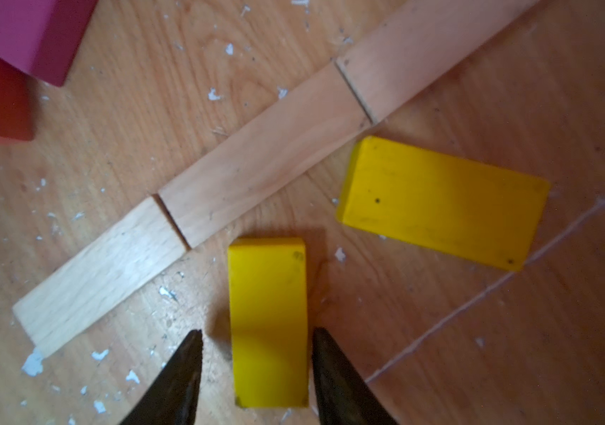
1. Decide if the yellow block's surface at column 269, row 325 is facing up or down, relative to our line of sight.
down
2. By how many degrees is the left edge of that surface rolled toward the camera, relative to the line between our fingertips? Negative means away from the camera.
-4
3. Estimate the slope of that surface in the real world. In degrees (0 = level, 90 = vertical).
1°
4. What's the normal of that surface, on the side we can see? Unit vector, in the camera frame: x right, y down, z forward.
[0.11, 0.09, -0.99]
